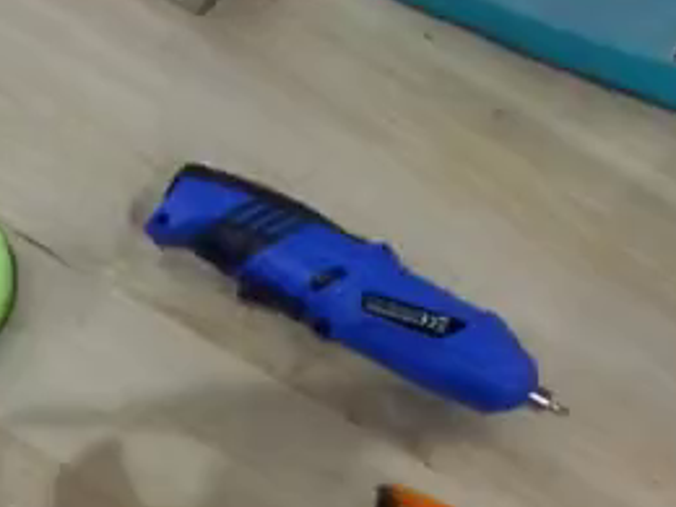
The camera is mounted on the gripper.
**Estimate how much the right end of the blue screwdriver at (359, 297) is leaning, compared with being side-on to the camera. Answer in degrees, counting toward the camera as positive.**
-6

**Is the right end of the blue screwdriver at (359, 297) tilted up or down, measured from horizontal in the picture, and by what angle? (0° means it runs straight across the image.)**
down by 31°

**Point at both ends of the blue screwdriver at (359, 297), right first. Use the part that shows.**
(560, 418) and (170, 183)

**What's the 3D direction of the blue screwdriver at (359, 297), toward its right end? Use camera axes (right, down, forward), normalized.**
[0.85, 0.53, 0.06]

